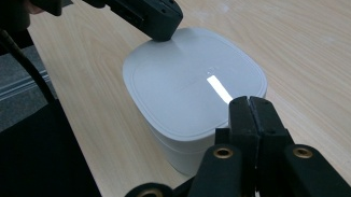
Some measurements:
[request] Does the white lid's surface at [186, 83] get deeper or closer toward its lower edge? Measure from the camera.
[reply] closer
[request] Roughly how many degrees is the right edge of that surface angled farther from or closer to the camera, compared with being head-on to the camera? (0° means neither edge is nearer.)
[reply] 10° closer to the camera
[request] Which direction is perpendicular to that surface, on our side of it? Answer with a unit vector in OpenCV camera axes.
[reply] x=-0.17, y=-0.60, z=-0.78
